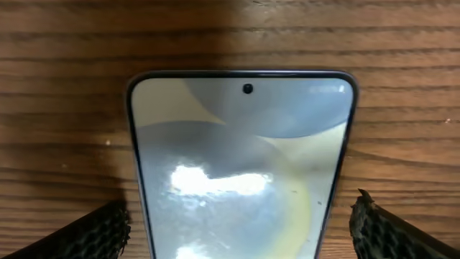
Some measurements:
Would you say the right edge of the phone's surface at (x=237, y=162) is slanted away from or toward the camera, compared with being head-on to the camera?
away
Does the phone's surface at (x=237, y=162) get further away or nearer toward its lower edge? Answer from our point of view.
further away
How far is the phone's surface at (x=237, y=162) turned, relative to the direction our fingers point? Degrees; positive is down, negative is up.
-3
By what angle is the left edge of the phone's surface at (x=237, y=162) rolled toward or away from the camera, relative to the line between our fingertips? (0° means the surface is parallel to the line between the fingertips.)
toward by 7°
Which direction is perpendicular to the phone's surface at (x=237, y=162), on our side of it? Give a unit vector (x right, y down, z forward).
[0.12, 0.39, -0.91]
